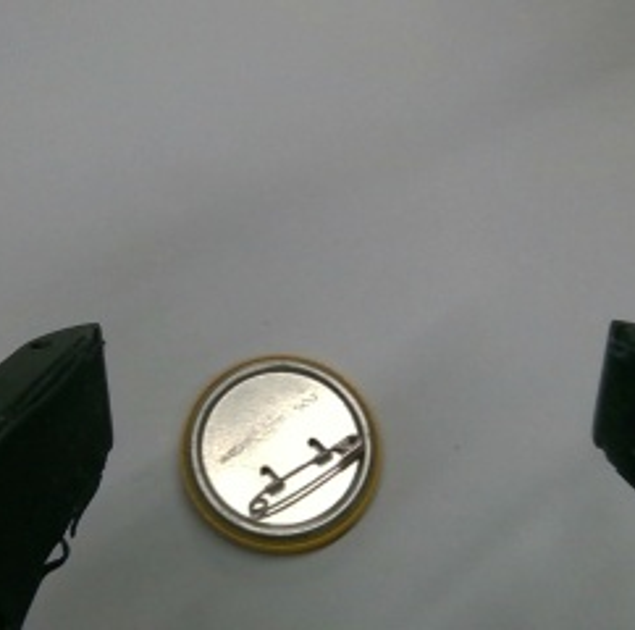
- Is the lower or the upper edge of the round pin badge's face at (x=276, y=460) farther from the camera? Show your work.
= Normal (right, down, forward): x=0.07, y=-0.51, z=-0.86
Result: the upper edge
